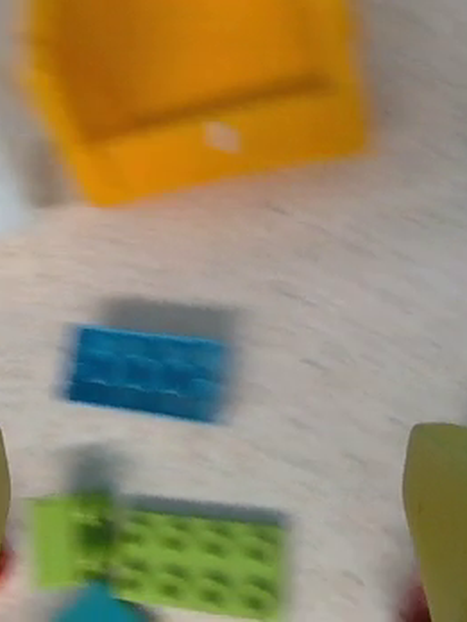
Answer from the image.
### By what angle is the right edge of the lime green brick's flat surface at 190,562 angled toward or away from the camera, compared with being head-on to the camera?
Toward by 19°.

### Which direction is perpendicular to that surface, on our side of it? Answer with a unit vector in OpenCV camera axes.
(-0.26, -0.14, -0.95)

